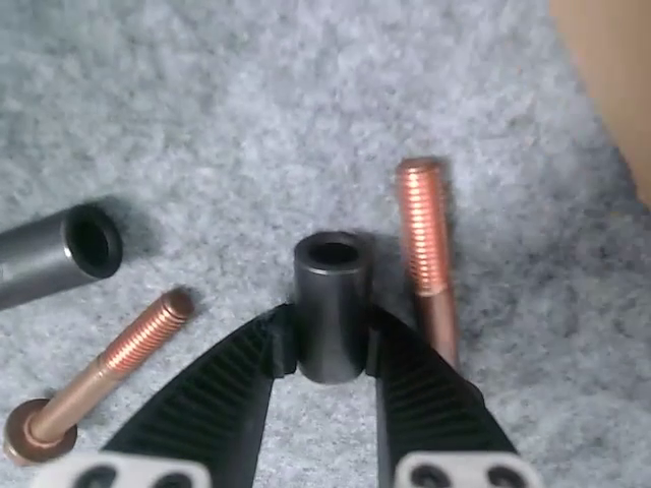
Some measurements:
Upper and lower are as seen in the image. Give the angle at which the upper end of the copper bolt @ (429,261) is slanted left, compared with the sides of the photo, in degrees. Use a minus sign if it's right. 8
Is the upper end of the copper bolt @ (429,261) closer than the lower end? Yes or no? yes
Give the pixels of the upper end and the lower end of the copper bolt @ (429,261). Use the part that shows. (415,157) and (444,368)
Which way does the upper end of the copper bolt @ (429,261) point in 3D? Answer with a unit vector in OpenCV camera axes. [-0.21, -0.89, -0.40]
